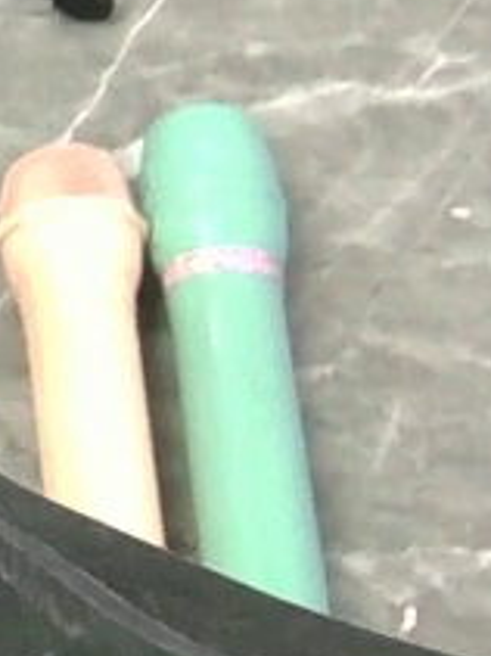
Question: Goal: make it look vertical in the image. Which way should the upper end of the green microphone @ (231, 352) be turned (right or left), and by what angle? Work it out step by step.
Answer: Ends: upper (199, 104); lower (263, 610)
Result: Turn it 7° right.

